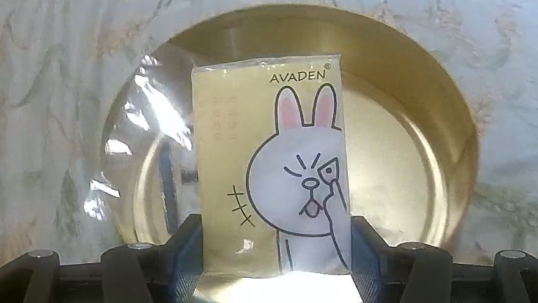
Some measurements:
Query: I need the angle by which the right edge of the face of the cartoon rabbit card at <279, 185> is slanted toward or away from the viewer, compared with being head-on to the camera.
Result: toward by 2°
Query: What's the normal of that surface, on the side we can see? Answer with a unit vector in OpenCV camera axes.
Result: [-0.06, 0.00, -1.00]
